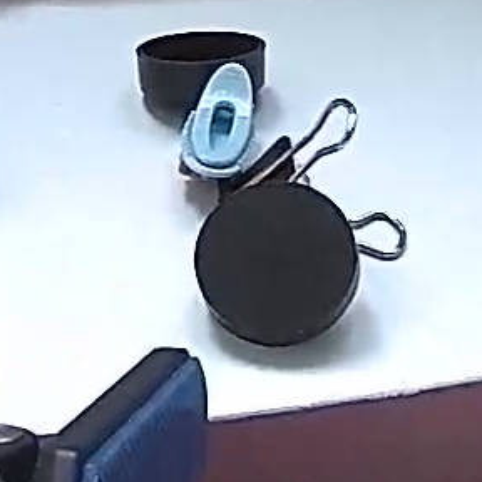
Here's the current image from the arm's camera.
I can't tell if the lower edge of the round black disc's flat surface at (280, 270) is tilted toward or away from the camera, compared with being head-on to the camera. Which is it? toward
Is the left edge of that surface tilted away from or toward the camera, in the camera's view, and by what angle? 1° away
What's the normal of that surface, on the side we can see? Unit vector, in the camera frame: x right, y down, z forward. [-0.05, -0.33, -0.94]
